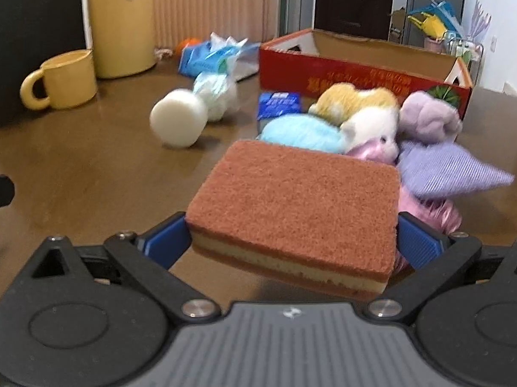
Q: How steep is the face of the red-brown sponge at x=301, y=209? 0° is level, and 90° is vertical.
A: 9°.
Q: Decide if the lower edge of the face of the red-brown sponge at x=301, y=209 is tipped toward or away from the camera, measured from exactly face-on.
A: Toward.
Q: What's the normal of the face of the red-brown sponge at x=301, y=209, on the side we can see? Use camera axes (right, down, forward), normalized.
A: (-0.05, -0.67, -0.74)
